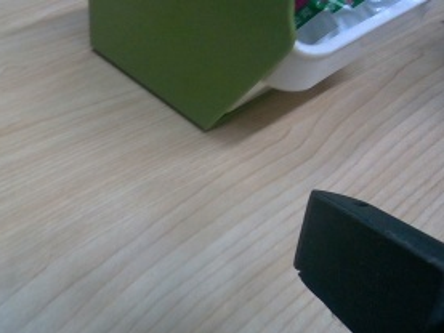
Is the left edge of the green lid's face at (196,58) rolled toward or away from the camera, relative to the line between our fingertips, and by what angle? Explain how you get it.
Normal (right, down, forward): [-0.64, 0.42, -0.64]
Line between the fingertips: [0.95, 0.01, 0.32]
Result: away by 54°
